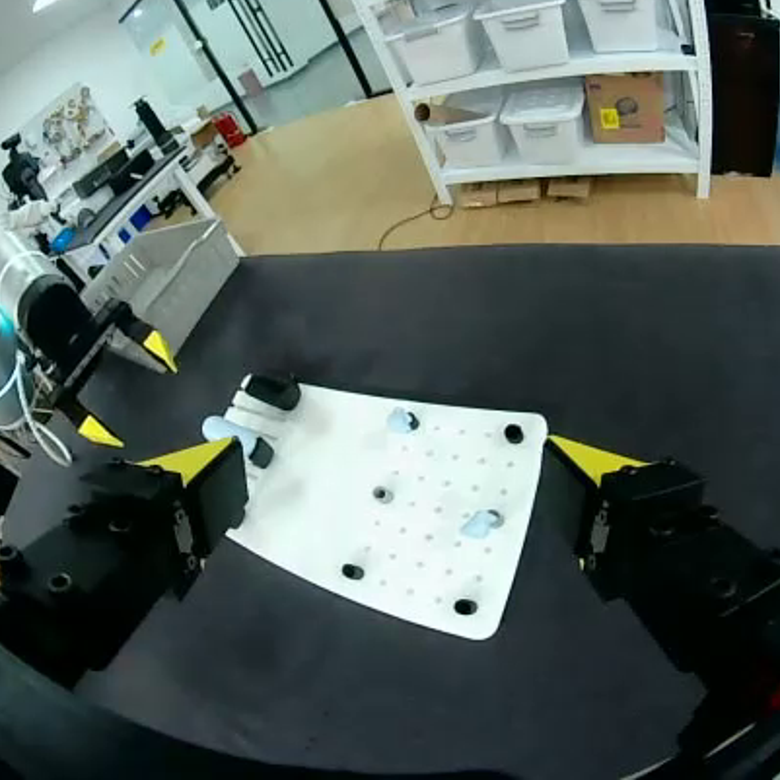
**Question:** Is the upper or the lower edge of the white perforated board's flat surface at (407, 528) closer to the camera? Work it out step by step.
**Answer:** Normal (right, down, forward): [-0.39, -0.50, -0.78]
Result: the lower edge

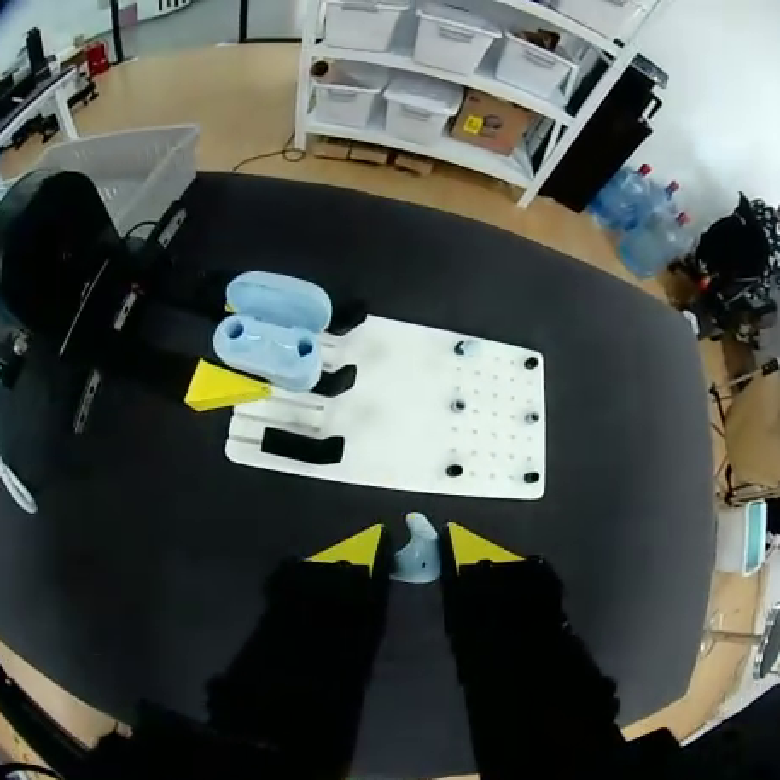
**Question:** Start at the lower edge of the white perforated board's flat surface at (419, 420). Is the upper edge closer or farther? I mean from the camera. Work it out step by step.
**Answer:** Normal (right, down, forward): [0.18, -0.32, -0.93]
Result: farther

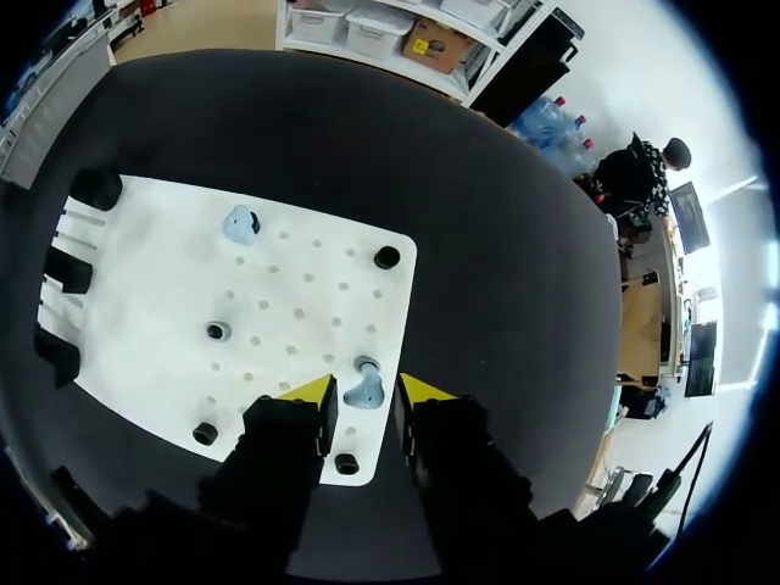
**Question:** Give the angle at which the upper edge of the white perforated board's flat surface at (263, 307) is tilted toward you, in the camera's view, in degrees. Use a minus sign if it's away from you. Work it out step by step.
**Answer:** Normal (right, down, forward): [0.33, -0.14, -0.93]
Result: -5

